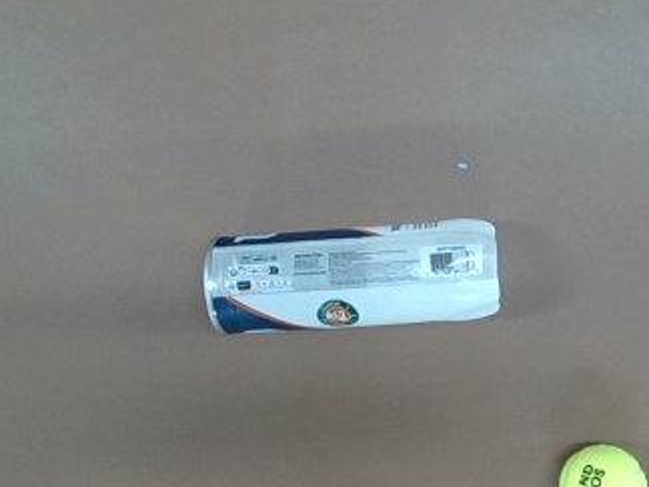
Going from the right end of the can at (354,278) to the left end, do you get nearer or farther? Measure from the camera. Farther
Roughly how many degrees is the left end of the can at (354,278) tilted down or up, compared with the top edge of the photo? Down by 2 degrees
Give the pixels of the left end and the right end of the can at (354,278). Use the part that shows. (204,284) and (498,273)
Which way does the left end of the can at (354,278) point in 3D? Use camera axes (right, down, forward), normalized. (-0.98, 0.05, 0.20)
